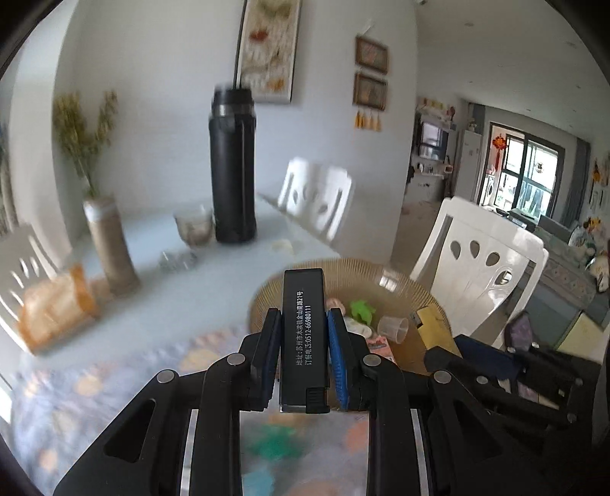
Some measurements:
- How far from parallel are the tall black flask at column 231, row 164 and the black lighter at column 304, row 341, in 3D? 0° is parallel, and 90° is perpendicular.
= 73°
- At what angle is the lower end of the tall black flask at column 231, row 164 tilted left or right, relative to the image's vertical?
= 2° right
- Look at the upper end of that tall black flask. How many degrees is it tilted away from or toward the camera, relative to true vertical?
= 1° away from the camera
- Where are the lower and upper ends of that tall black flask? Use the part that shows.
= column 237, row 244 and column 232, row 85
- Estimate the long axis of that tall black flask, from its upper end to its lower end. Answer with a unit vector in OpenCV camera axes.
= [-0.04, 0.89, 0.45]
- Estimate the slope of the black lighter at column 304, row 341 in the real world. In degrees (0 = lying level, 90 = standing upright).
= 16°
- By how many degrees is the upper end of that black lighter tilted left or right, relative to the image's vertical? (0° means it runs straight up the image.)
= 0°
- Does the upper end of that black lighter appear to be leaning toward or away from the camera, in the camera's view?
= Away from the camera
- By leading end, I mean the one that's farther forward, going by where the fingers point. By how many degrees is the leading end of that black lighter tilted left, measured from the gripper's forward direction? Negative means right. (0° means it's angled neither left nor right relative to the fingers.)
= 0
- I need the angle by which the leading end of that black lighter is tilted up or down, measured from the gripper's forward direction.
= 30° up
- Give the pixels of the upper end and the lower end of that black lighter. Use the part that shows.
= column 304, row 268 and column 304, row 414
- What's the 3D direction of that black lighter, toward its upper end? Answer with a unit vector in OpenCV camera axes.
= [-0.01, -0.69, 0.72]
